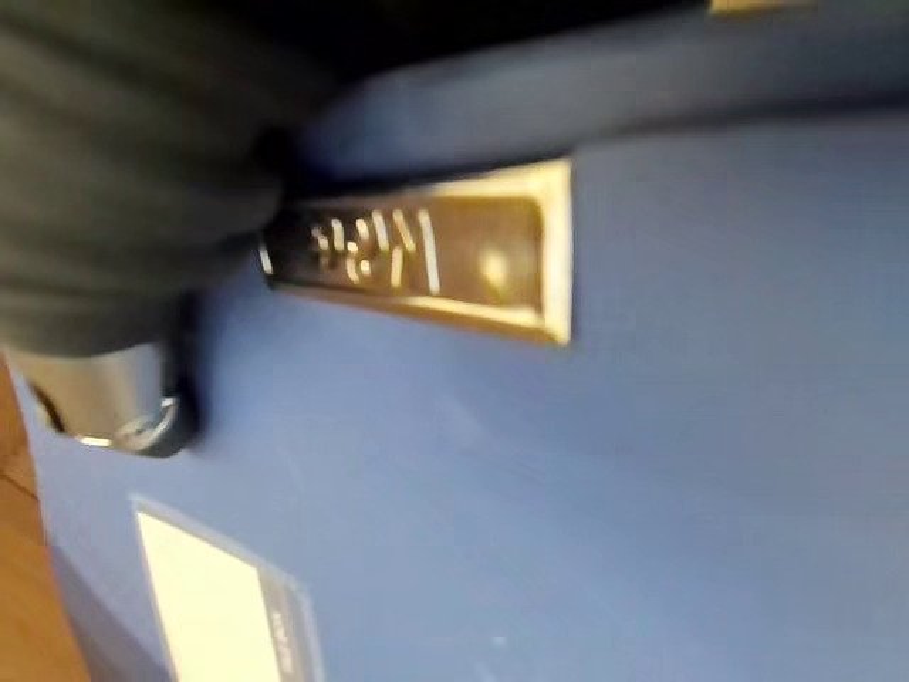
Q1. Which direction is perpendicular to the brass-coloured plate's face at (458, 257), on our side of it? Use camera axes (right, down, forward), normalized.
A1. x=-0.46, y=0.20, z=-0.86

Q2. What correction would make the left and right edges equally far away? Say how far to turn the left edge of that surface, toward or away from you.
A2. turn it toward me by 27°

